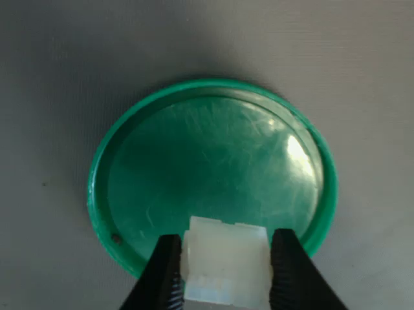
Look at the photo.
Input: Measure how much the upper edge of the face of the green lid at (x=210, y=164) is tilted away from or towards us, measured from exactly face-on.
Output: 24 degrees towards
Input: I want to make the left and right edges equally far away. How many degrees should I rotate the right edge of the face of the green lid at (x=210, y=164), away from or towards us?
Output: turn it 3 degrees towards us
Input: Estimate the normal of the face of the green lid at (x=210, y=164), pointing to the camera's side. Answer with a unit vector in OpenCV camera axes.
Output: x=0.04, y=0.38, z=-0.93
